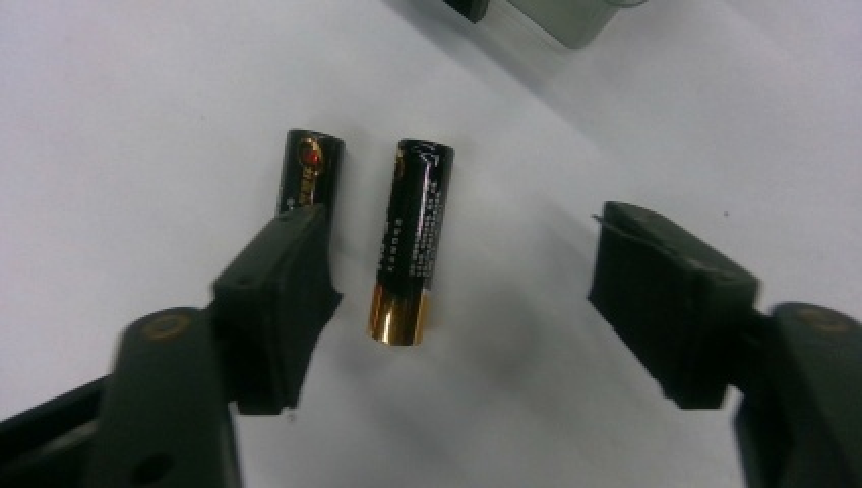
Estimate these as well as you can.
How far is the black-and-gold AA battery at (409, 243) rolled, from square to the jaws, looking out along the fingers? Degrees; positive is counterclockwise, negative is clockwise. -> -10
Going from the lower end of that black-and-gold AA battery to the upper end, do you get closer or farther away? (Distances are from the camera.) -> Closer.
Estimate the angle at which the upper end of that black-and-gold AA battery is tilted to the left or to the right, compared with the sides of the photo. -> To the right by 10 deg.
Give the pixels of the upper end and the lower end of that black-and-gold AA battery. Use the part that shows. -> (427, 142) and (391, 345)
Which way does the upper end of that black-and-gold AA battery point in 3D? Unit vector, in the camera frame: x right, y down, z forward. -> x=0.18, y=-0.98, z=-0.13
